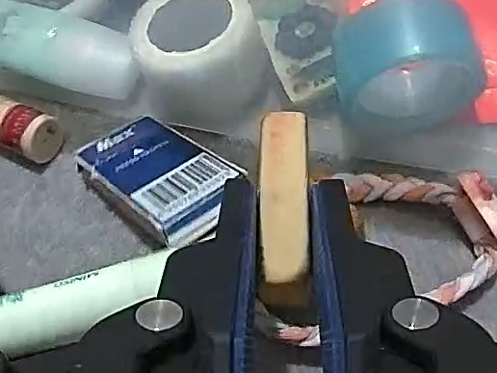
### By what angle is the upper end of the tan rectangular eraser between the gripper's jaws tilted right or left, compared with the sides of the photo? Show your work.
Ends: upper (282, 112); lower (287, 306)
Result: Left by 1 deg

